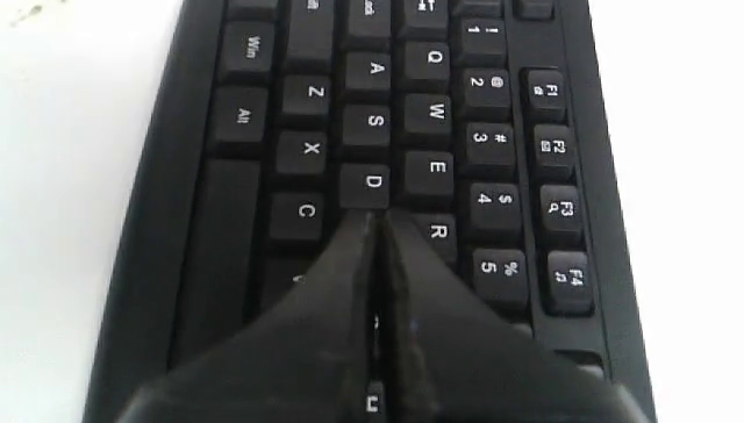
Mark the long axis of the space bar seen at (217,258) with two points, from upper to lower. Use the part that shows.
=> (233,159) and (200,367)
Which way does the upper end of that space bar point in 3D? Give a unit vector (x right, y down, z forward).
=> (0.05, -0.97, 0.24)
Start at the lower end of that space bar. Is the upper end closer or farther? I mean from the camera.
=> Farther
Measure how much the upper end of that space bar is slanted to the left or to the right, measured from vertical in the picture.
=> Right by 9°
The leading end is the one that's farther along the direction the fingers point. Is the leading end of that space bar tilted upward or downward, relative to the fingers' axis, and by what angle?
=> Up by 47°
